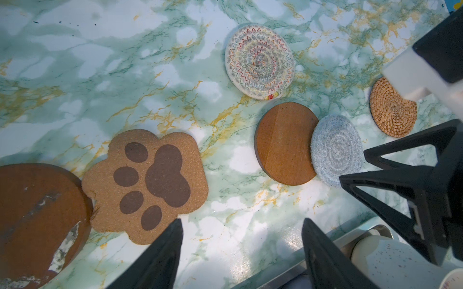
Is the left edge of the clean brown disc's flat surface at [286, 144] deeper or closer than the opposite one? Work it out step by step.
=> Normal (right, down, forward): [0.21, -0.07, -0.98]
Result: Closer
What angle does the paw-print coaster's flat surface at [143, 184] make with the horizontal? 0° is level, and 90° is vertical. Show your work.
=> Normal (right, down, forward): [0.18, -0.05, -0.98]
Up: [0.20, -0.07, -0.98]
Result: 1°
